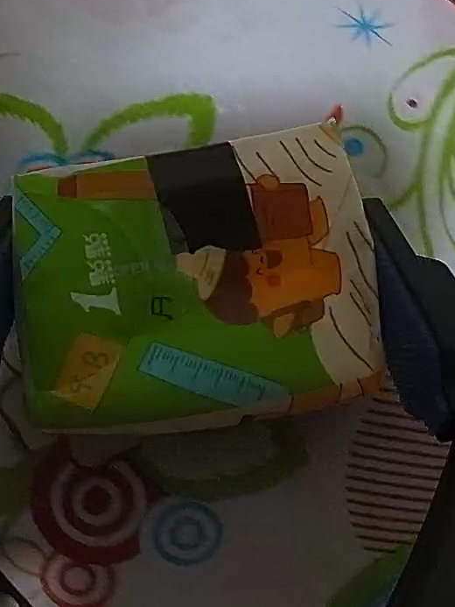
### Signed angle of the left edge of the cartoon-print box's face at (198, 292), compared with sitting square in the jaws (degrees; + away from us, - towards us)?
-3

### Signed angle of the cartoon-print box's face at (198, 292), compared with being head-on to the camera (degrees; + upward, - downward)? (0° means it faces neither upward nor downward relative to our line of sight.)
8

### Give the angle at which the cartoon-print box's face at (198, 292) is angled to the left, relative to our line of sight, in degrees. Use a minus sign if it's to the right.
-4

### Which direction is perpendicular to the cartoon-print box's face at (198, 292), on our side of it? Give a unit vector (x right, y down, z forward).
x=0.11, y=-0.12, z=-0.99

